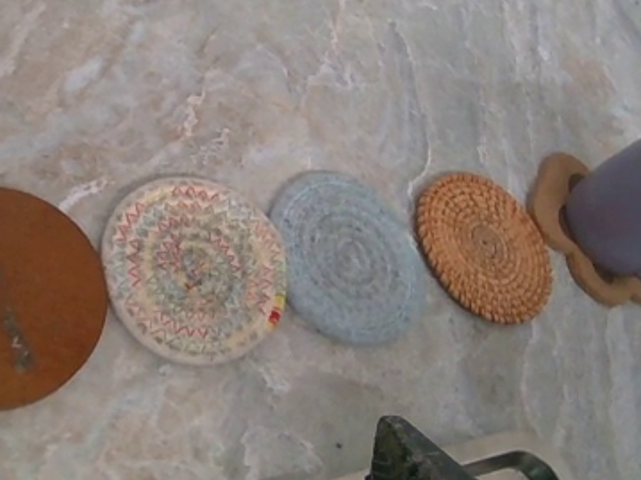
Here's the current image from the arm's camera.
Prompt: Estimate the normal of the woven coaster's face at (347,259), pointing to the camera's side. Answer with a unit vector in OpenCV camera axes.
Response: (0.50, -0.41, -0.76)

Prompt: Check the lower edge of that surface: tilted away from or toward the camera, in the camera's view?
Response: Toward the camera

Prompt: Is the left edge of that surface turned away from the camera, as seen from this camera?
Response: No

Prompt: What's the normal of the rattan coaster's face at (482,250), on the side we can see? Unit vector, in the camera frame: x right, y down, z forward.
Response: (0.51, -0.41, -0.76)

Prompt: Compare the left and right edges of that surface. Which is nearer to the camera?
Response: The left edge

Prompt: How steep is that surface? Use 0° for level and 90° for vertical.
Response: 1°

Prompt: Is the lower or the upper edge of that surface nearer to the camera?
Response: The lower edge

